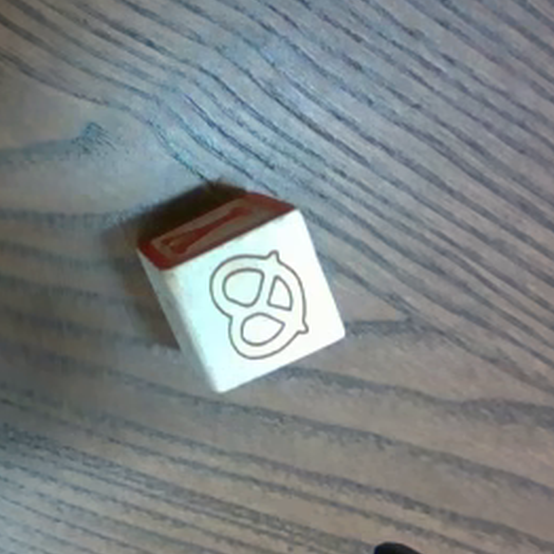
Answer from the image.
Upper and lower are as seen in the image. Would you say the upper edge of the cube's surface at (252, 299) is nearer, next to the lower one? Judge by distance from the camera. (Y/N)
Y
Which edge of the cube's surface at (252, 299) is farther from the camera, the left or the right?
right
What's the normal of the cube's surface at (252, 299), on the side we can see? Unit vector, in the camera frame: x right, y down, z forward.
[0.33, 0.21, -0.92]
